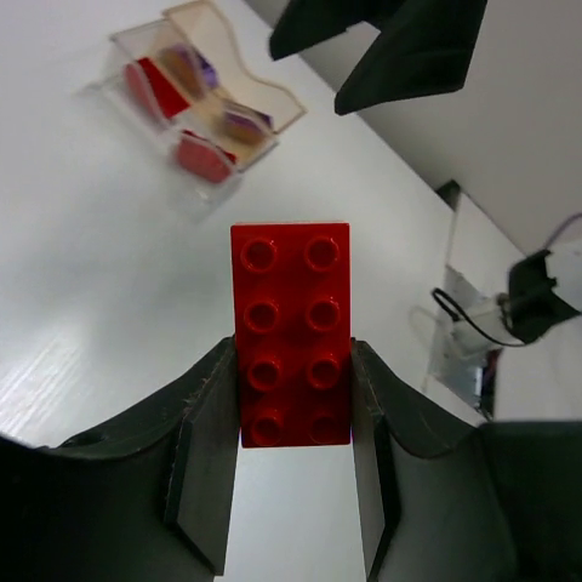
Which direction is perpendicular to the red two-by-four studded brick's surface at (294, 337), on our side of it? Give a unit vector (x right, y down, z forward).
[-0.02, 0.12, -0.99]
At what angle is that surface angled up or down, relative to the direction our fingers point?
Up by 43 degrees
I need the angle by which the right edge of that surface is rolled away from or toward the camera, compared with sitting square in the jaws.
Away by 2 degrees
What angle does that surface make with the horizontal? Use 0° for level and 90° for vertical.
49 degrees
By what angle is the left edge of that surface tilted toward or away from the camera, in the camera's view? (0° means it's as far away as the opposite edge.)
Away by 1 degree
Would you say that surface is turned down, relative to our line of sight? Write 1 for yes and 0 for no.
1
